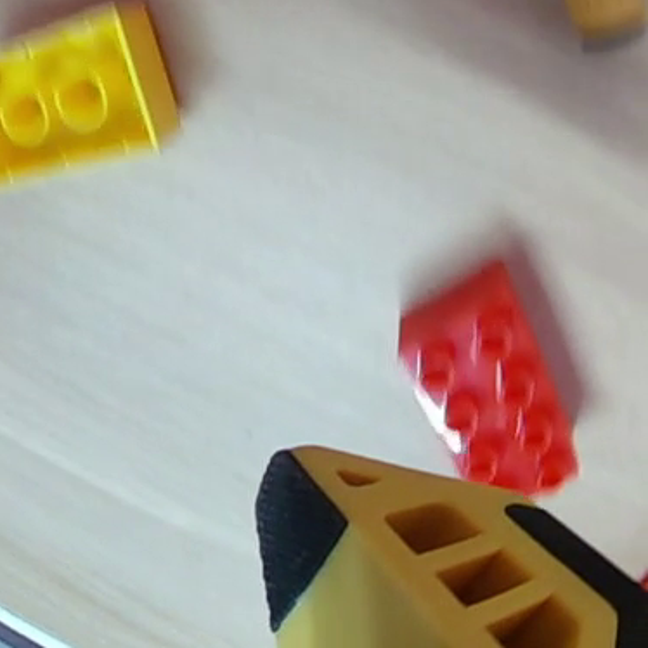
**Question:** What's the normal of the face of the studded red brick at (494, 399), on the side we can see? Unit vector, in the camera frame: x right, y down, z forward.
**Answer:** [-0.08, 0.38, -0.92]

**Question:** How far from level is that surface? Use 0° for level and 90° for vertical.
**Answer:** 5°

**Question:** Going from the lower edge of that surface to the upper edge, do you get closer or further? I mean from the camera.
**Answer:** Closer

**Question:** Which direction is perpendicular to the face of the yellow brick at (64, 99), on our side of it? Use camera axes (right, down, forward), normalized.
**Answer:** [-0.09, 0.48, -0.87]

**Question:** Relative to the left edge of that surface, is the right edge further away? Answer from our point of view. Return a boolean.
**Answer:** False

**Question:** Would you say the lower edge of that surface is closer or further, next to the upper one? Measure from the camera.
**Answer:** Further

